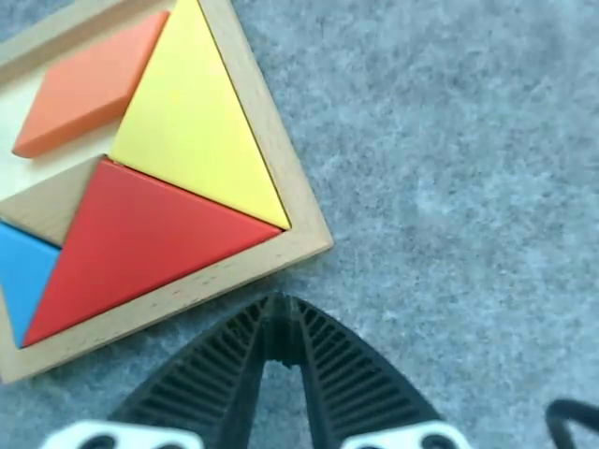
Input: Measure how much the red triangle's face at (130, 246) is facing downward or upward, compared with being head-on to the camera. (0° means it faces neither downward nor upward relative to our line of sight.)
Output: Upward by 4°.
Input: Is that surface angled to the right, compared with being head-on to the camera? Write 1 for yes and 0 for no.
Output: 0
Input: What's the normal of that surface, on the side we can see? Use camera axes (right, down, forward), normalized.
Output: [-0.17, -0.11, -0.98]
